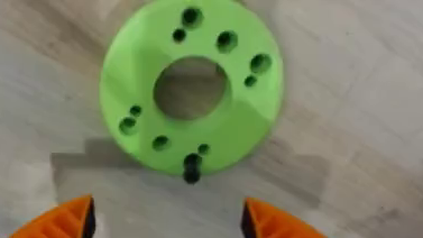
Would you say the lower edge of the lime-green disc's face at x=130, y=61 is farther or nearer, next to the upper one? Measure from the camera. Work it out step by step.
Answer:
Normal (right, down, forward): x=0.13, y=0.36, z=-0.93
Result: farther
